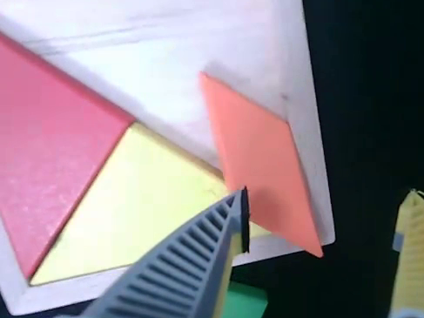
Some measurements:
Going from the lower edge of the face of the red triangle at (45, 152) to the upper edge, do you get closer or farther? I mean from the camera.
Closer
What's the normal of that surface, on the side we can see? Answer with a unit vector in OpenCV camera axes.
x=-0.06, y=0.26, z=-0.96
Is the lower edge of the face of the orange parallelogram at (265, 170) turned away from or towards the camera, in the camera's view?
Away
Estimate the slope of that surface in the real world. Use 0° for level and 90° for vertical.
6°
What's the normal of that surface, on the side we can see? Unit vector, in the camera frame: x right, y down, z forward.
x=-0.09, y=0.21, z=-0.97
